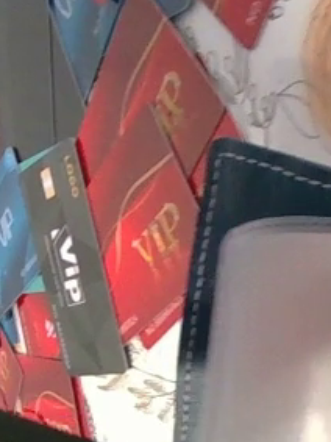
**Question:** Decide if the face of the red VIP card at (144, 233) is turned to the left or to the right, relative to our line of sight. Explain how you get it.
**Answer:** Normal (right, down, forward): x=-0.82, y=0.13, z=-0.55
Result: left

